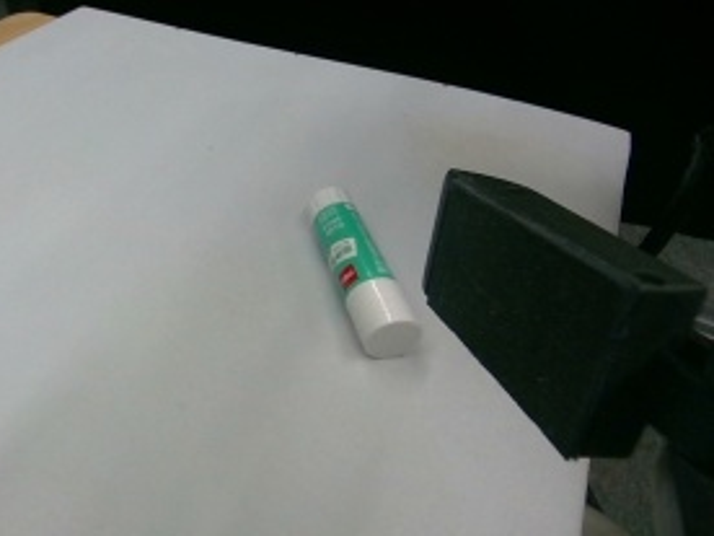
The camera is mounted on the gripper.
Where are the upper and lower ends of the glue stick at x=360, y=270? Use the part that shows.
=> x=320, y=191 and x=402, y=355
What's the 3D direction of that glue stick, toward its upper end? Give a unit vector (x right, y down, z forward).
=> [-0.32, -0.69, 0.64]
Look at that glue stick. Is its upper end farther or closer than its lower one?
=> Farther.
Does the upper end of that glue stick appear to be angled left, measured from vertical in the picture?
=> Yes.
